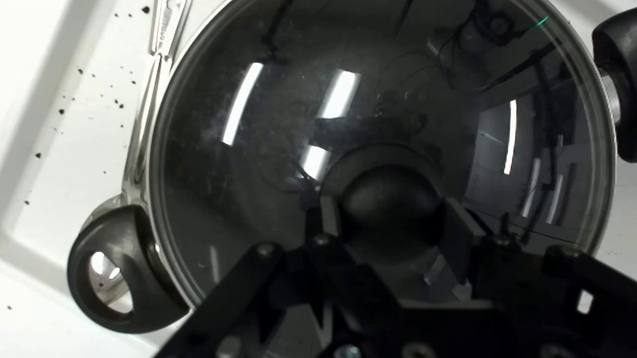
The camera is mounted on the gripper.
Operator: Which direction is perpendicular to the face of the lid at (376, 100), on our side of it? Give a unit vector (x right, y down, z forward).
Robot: [0.01, 0.16, -0.99]
